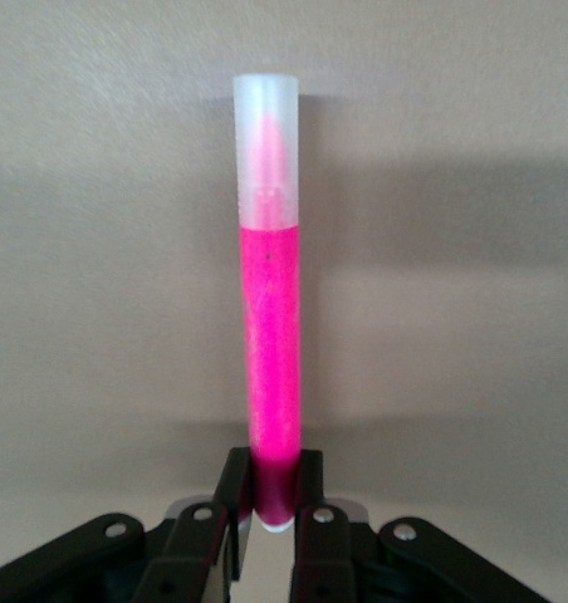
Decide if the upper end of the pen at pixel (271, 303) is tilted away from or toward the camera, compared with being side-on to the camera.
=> toward
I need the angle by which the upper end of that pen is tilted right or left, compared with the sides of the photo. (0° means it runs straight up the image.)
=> 1° left
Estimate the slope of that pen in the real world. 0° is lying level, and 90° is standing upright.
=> 0°
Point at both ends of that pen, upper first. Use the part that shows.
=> (265, 74) and (277, 530)
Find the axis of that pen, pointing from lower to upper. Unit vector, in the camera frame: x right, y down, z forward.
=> [-0.02, -0.95, -0.30]
